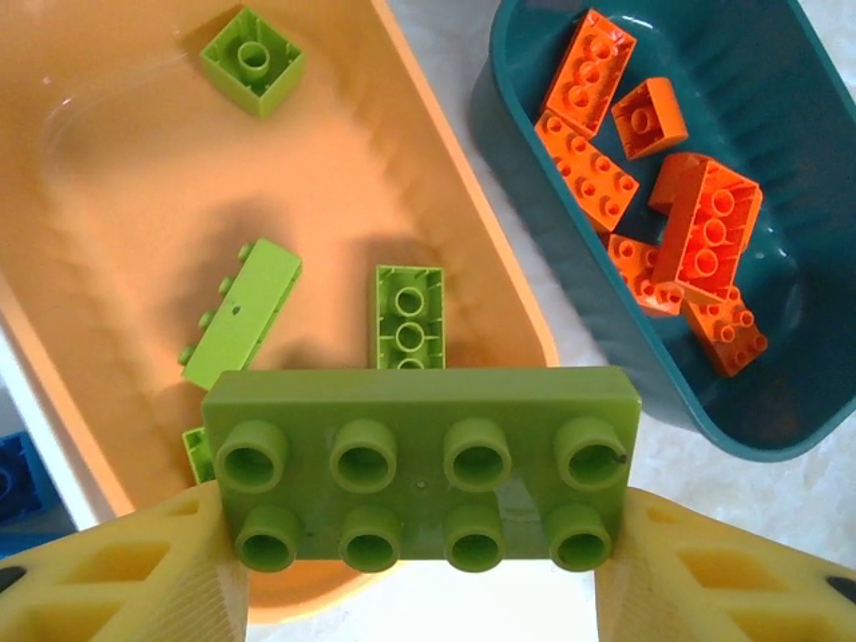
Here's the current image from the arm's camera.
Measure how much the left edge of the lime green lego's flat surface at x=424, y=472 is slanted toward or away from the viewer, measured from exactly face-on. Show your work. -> Normal (right, down, forward): [0.00, 0.35, -0.94]
Result: 0 degrees.
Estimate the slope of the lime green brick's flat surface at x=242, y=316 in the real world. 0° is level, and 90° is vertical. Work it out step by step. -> Normal (right, down, forward): [0.24, -0.05, -0.97]
Up: [0.26, -0.05, -0.96]
Result: 1 degree.
